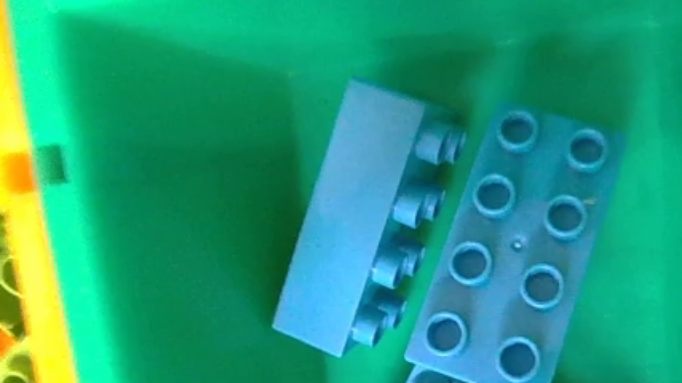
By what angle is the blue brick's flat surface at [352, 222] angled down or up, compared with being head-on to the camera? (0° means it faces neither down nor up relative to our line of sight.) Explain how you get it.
Normal (right, down, forward): (-0.36, 0.06, -0.93)
Result: 6° down
